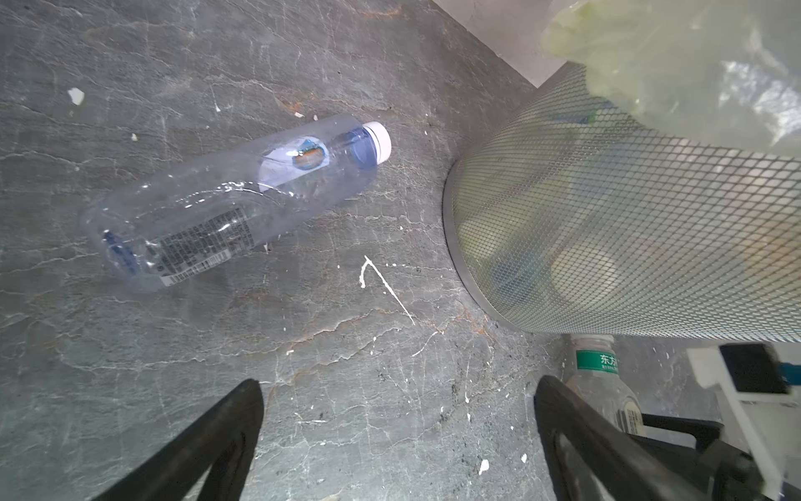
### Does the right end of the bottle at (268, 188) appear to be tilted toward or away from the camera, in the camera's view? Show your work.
Ends: right (388, 133); left (105, 264)
Axis, left to right (right, down, forward): (0.66, -0.52, 0.55)
Result: away

